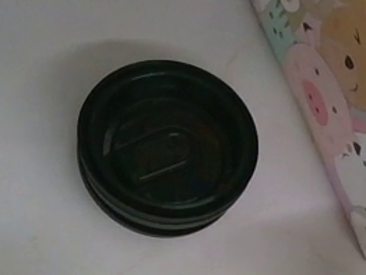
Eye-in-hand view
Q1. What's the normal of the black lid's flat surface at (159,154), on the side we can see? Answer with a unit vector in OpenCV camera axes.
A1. [0.22, -0.45, -0.87]

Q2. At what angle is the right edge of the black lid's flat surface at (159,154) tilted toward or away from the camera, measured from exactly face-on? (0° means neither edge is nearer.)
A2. away from the camera by 11°

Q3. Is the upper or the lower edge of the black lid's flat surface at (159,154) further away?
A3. the upper edge

